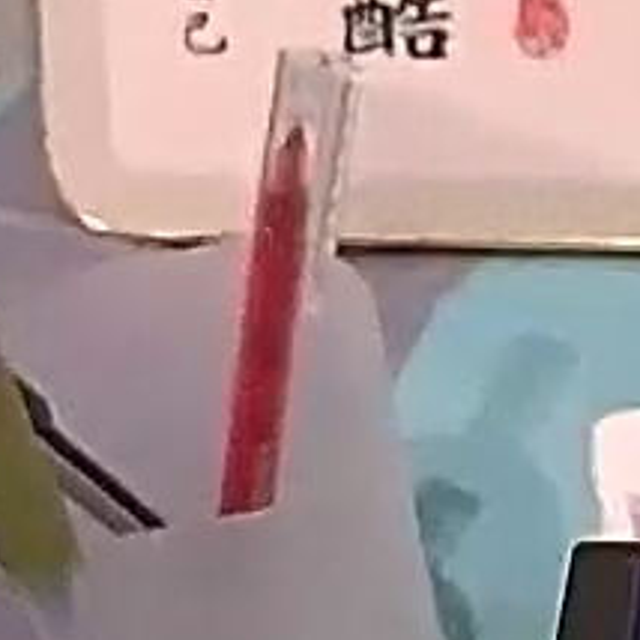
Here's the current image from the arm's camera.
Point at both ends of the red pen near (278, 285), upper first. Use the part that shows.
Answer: (317, 53) and (242, 518)
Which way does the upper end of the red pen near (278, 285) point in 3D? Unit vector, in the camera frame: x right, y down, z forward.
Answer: [0.16, -0.97, -0.20]
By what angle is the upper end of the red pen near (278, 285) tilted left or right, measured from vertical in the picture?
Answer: right by 9°
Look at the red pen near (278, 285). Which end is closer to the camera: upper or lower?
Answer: upper
